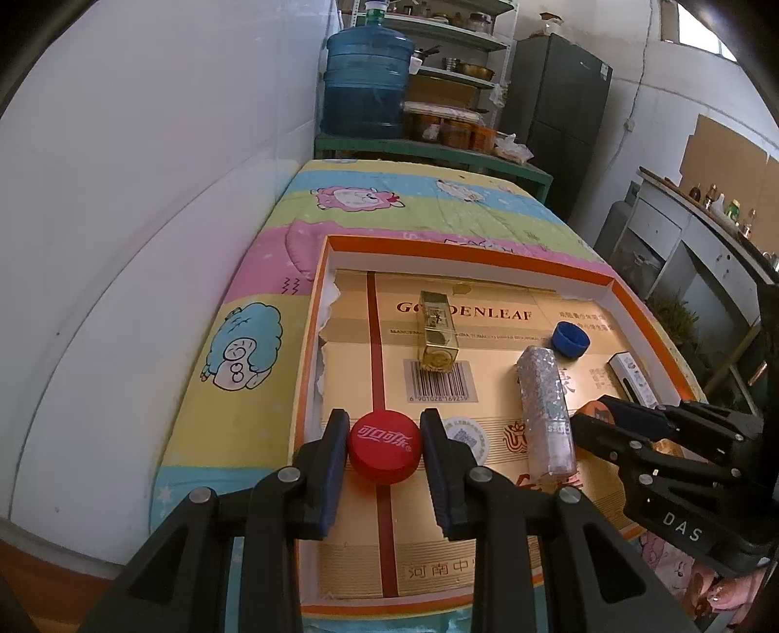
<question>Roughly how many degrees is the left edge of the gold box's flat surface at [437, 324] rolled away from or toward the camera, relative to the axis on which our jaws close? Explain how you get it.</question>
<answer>Normal (right, down, forward): x=0.12, y=-0.82, z=-0.56
Line between the fingertips: x=1.00, y=0.01, z=0.03
Result: Toward by 5°</answer>
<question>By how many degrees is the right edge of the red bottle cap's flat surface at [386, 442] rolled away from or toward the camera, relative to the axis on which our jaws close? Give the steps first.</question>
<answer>Normal (right, down, forward): x=0.09, y=-0.80, z=-0.59
Line between the fingertips: x=1.00, y=0.01, z=0.03
Result: Away by 4°</answer>
